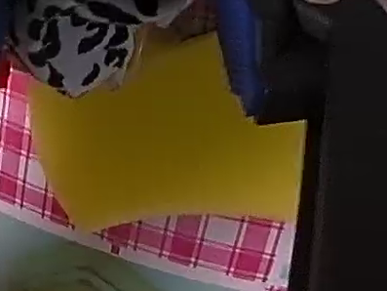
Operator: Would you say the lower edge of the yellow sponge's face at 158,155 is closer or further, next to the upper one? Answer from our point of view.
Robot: Further
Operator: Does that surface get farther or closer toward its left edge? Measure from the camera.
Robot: Farther
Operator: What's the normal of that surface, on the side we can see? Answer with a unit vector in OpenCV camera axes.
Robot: x=-0.33, y=0.42, z=-0.85
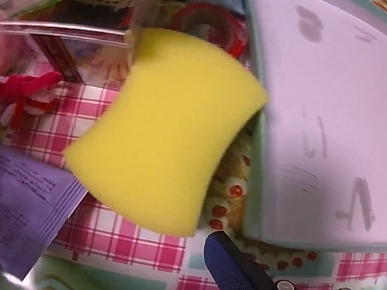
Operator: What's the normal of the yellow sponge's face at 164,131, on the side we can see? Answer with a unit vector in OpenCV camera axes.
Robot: x=0.13, y=-0.09, z=-0.99
